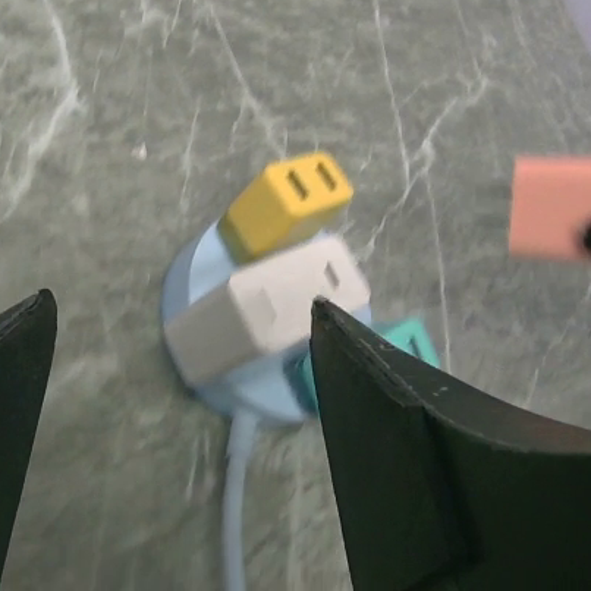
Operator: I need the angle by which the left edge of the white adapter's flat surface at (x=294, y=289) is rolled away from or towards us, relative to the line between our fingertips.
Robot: towards by 26°
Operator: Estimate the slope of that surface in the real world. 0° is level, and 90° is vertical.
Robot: 2°
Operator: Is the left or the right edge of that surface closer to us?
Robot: left
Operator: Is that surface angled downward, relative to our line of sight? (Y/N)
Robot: N
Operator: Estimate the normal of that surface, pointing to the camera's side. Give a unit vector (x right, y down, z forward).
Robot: (0.56, -0.31, -0.77)
